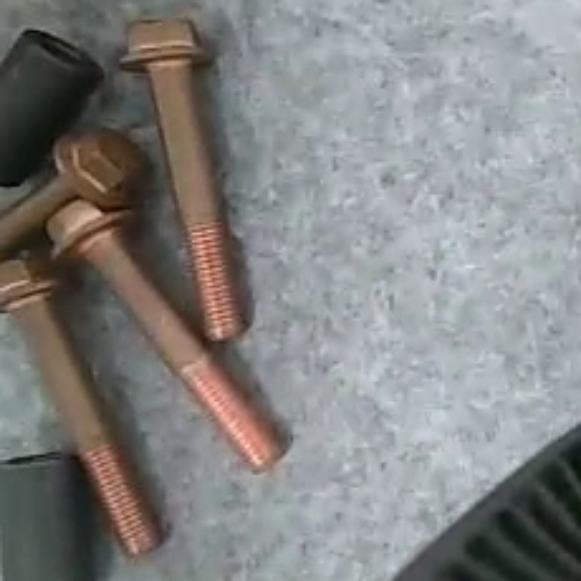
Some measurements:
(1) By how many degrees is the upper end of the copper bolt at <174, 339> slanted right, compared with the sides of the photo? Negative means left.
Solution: -38
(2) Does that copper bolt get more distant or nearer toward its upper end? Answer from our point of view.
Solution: more distant
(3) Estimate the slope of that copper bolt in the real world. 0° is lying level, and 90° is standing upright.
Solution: 6 degrees
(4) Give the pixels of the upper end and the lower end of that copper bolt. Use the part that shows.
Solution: <70, 205> and <274, 464>
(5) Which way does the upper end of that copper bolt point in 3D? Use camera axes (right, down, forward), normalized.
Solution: x=-0.57, y=-0.80, z=0.17
